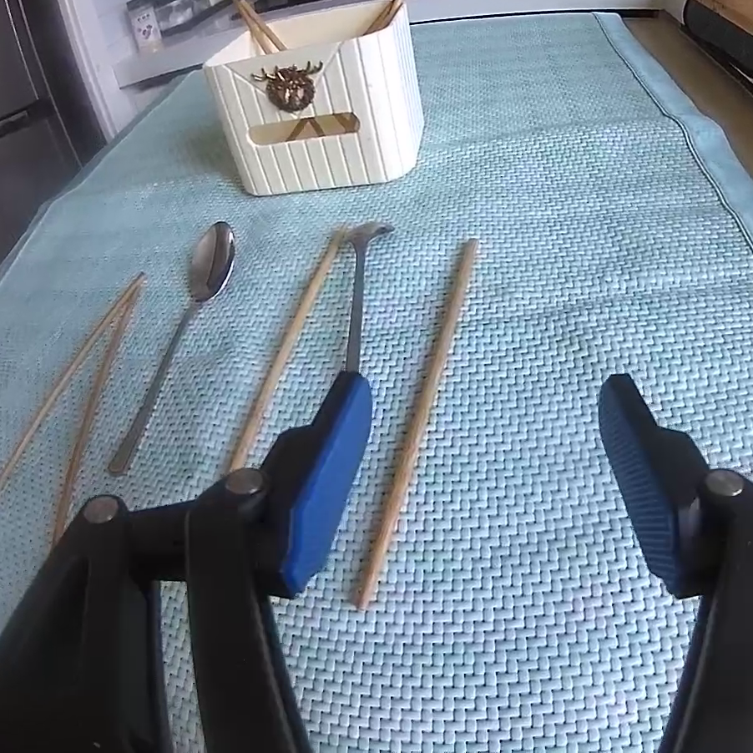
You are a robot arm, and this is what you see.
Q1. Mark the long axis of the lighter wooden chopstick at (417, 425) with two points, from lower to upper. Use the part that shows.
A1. (362, 609) and (475, 239)

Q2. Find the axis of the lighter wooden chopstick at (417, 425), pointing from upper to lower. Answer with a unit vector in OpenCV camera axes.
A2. (-0.32, 0.80, -0.51)

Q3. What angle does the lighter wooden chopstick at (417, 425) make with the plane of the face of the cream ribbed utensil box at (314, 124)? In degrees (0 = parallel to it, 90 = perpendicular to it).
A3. 80°

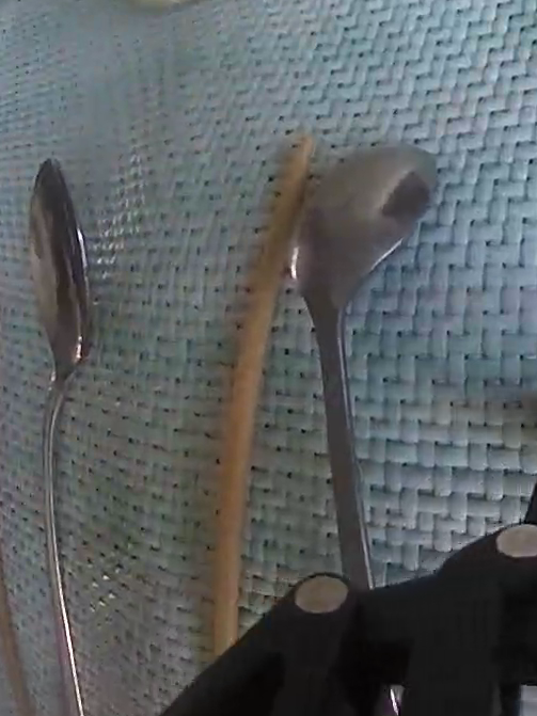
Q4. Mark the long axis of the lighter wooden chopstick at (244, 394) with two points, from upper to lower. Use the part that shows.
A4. (307, 135) and (225, 658)

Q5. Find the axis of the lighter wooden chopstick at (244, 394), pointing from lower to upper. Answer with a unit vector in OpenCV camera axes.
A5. (0.21, -0.98, -0.01)

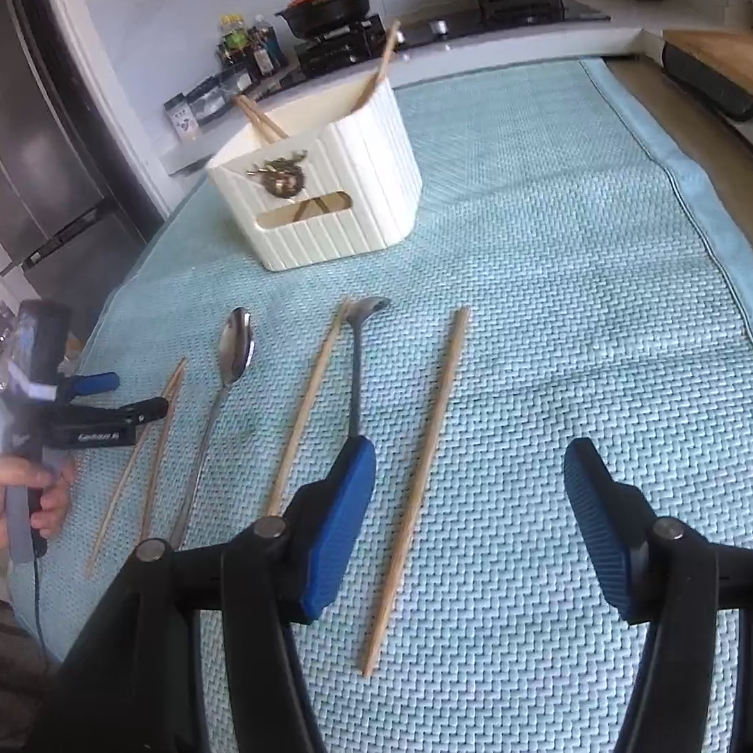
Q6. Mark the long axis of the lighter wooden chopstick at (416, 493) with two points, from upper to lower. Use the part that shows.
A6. (467, 306) and (368, 676)

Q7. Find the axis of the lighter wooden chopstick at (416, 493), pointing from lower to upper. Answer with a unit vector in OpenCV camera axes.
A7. (0.32, -0.83, 0.46)

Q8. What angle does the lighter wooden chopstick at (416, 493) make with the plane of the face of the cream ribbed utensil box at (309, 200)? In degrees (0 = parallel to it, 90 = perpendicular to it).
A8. 79°

